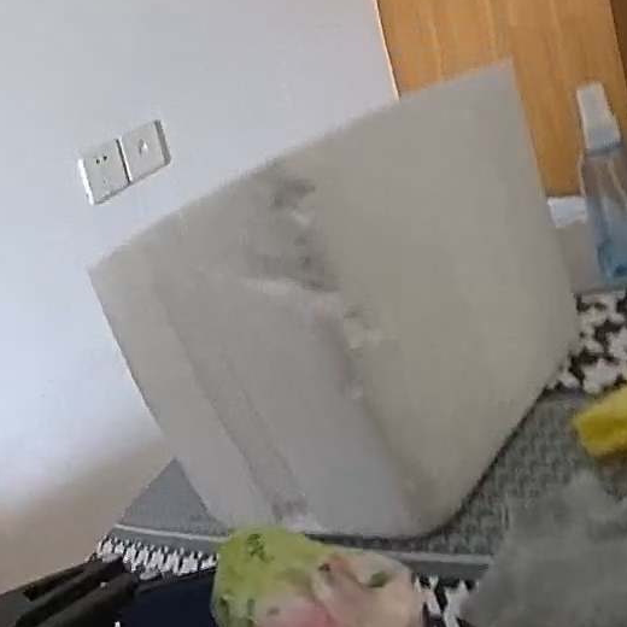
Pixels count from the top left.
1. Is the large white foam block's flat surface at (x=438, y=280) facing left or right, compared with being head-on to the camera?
right
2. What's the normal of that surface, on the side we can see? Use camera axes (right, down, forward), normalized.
x=0.65, y=-0.13, z=-0.75
